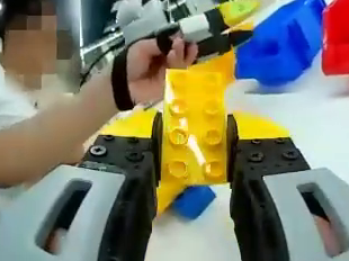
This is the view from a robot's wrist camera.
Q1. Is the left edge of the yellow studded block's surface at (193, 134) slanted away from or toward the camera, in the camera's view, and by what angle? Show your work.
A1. Normal (right, down, forward): x=-0.08, y=-0.37, z=-0.93
Result: away by 1 degree

